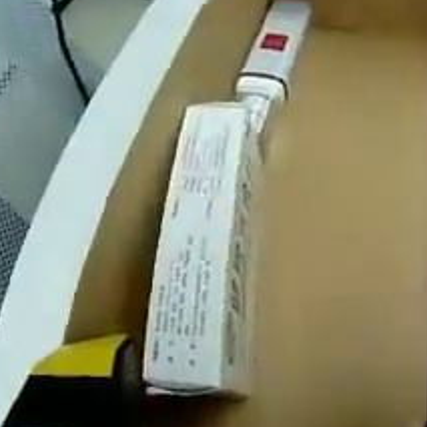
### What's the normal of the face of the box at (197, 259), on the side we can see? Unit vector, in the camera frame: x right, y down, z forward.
(-0.15, -0.43, -0.89)

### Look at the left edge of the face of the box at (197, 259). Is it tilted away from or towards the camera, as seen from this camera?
Away.

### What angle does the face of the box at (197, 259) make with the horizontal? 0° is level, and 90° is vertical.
5°.

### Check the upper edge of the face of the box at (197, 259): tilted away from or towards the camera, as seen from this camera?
Away.

